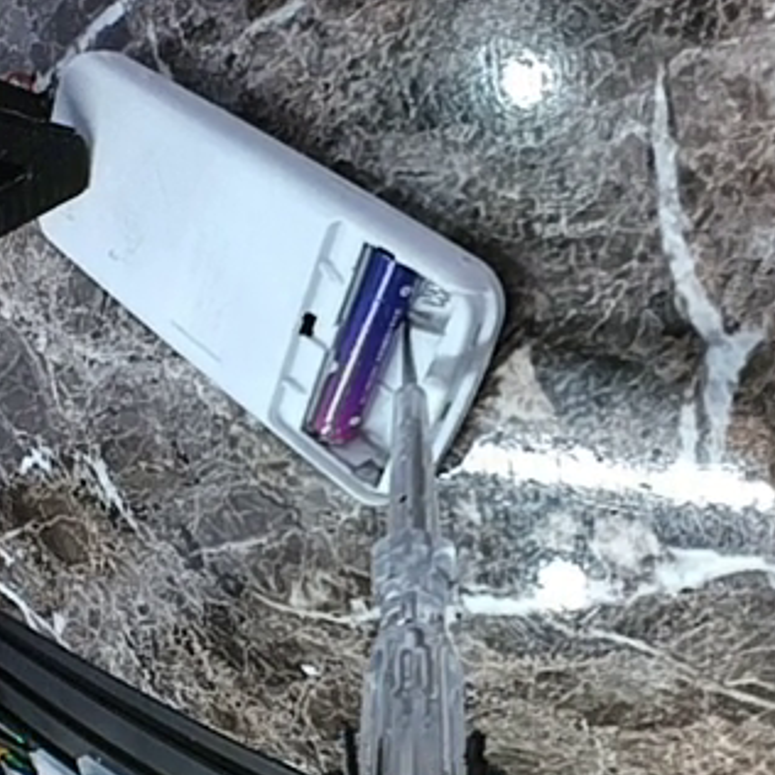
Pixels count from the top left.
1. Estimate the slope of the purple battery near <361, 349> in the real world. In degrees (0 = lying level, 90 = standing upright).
1 degree
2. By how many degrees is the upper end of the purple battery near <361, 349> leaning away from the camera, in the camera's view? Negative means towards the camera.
-28
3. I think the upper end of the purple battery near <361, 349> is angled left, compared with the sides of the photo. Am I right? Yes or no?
no
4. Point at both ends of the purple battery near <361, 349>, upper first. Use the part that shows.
<397, 256> and <326, 444>
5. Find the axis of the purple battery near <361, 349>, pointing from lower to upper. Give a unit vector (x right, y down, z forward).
[0.33, -0.81, -0.48]
